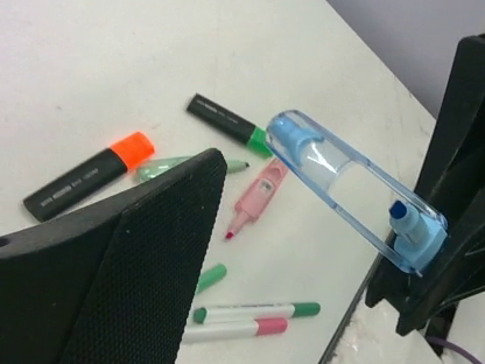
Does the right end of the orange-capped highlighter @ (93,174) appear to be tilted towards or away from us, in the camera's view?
Away from us

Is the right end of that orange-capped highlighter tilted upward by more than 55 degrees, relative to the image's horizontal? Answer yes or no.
No

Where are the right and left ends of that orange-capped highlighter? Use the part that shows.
(148,140) and (30,212)

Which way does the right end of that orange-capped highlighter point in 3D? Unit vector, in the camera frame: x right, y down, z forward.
x=0.63, y=-0.55, z=0.54

